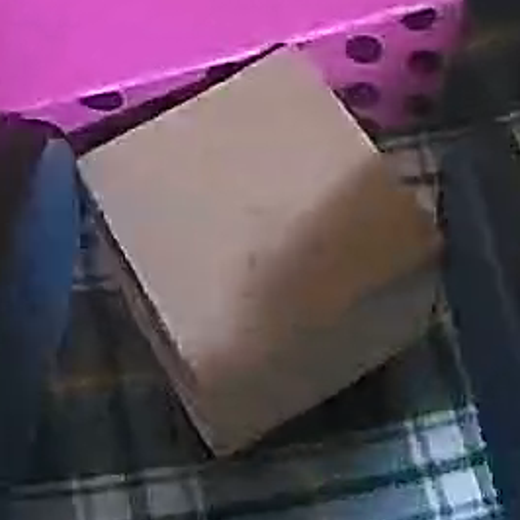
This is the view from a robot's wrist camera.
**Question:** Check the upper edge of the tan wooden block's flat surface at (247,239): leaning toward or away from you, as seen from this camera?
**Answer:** away from me

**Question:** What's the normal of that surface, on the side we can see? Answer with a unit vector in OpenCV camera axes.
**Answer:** (0.01, -0.36, -0.93)

